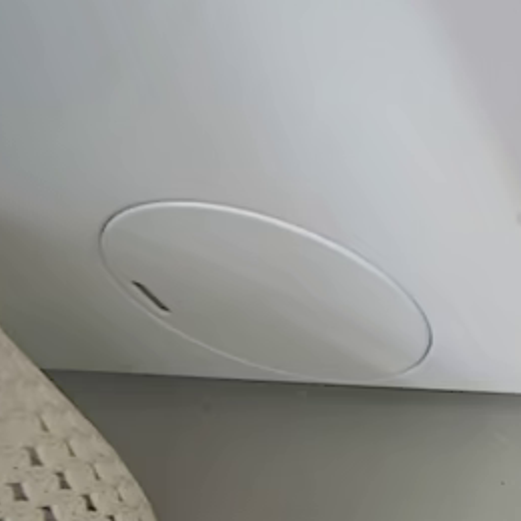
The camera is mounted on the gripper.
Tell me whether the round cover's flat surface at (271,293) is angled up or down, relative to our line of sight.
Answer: Down
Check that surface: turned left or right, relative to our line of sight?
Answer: Left
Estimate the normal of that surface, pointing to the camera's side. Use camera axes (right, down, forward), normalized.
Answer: x=-0.37, y=0.80, z=-0.48
